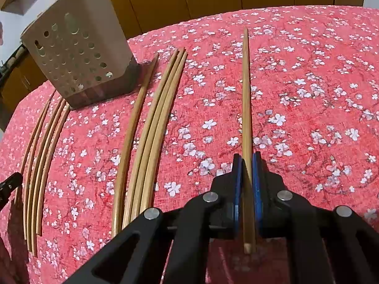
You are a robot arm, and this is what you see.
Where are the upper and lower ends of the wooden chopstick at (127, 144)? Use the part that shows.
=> (157, 53) and (116, 238)
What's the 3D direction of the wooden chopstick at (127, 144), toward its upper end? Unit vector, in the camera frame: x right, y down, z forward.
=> [0.05, -0.85, 0.52]
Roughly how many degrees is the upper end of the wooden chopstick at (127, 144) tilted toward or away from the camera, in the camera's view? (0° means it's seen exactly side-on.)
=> away by 35°
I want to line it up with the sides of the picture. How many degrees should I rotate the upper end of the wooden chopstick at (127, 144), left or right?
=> turn it left by 13°
